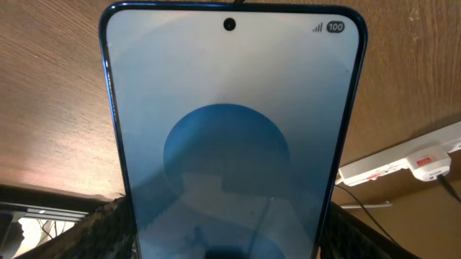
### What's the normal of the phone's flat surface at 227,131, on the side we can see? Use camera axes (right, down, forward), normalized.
(-0.03, 0.38, -0.92)

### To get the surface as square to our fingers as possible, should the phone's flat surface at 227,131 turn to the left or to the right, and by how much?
Turn it to the right by 1 deg.

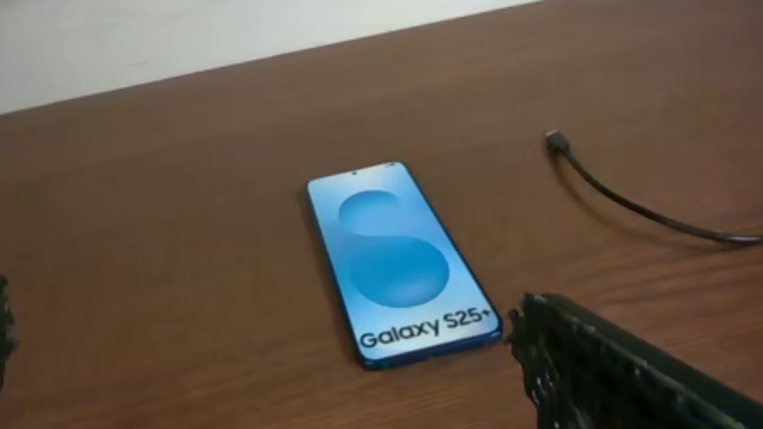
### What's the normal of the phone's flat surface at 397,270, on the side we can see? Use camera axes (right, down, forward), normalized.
(-0.05, -0.76, -0.65)

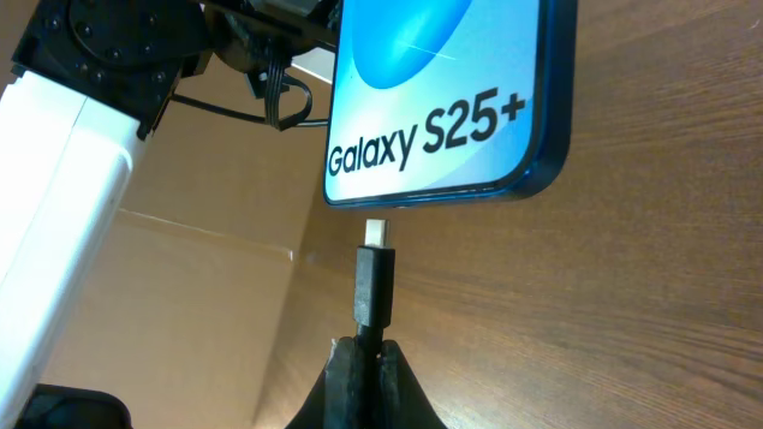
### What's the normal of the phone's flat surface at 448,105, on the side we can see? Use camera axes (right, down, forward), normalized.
(-0.78, -0.15, -0.61)

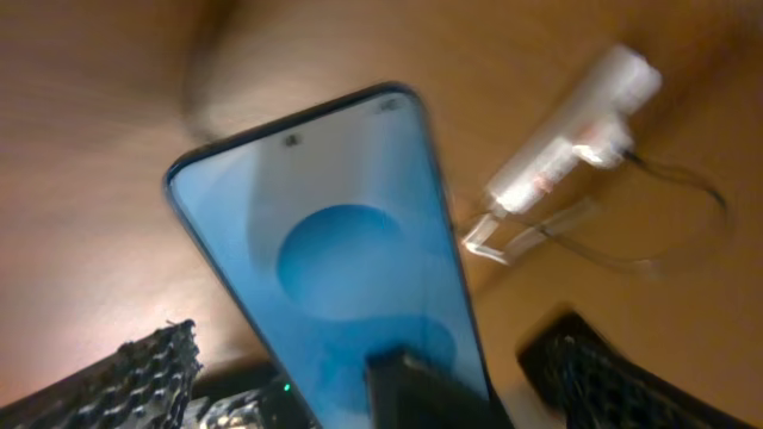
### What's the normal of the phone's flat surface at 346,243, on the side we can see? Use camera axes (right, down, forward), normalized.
(0.19, 0.43, -0.88)

